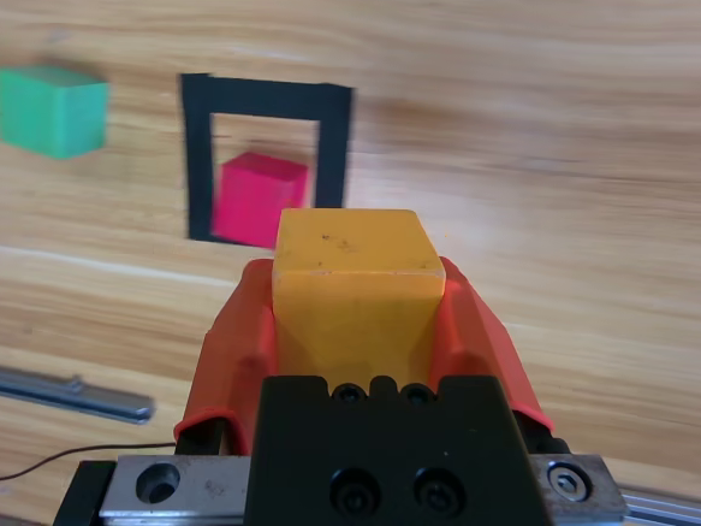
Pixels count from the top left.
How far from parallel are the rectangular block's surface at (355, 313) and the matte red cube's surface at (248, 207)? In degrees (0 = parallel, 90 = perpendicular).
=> 17 degrees.
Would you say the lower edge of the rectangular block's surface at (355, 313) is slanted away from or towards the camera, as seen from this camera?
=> Away.
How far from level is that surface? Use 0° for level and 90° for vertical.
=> 13 degrees.
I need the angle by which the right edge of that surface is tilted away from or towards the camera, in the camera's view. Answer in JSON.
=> {"direction": "away", "degrees": 6}
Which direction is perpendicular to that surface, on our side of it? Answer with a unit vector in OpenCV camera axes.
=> [0.07, 0.48, -0.88]
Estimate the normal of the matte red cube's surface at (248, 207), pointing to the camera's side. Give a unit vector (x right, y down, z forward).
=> [-0.21, 0.41, -0.88]
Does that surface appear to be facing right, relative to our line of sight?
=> No.
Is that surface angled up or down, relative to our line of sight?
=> Down.
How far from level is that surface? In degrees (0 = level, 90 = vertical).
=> 5 degrees.
